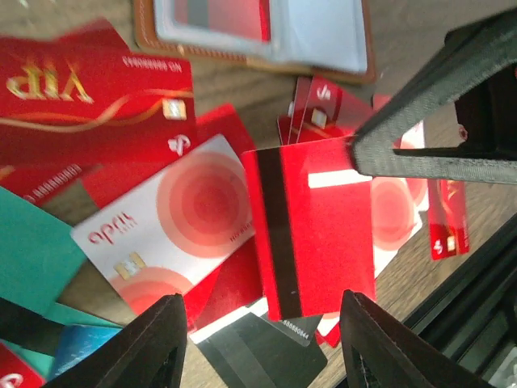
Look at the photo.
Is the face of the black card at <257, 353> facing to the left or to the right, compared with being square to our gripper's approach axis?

right

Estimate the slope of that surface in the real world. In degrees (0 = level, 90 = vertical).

2°

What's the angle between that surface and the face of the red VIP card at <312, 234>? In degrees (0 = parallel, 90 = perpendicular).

32°

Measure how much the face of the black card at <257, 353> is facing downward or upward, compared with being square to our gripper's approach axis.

27° up

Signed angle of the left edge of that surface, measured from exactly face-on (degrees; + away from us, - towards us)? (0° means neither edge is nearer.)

-28

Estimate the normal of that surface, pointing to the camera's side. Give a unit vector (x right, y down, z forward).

(0.44, -0.05, -0.90)

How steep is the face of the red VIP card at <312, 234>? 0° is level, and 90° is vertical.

34°

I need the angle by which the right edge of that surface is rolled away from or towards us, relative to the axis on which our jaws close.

1° towards

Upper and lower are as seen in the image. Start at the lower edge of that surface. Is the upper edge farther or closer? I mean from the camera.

closer

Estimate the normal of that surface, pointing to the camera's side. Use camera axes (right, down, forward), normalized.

(-0.03, 0.24, -0.97)

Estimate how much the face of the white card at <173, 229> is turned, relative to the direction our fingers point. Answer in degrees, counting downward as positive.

-29

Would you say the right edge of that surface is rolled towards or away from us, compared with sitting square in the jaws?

away

